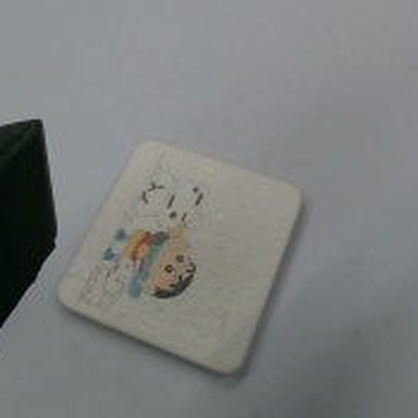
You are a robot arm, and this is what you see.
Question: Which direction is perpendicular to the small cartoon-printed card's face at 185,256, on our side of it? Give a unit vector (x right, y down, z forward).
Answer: x=-0.14, y=-0.36, z=-0.92

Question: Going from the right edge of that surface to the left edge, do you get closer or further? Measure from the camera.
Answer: further

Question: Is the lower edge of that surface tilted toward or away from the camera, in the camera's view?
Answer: toward the camera

